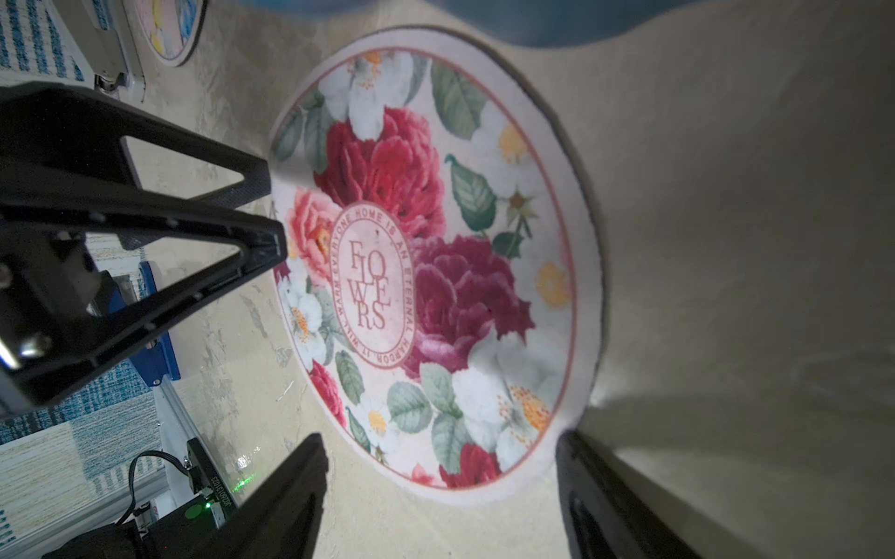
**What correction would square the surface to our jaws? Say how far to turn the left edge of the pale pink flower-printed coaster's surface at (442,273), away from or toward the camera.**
Turn it toward the camera by 37°

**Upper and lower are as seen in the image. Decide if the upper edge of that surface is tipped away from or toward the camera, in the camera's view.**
Toward the camera

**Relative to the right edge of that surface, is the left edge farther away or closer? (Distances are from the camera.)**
Farther away

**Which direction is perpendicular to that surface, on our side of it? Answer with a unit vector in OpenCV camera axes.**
[-0.59, 0.19, -0.79]

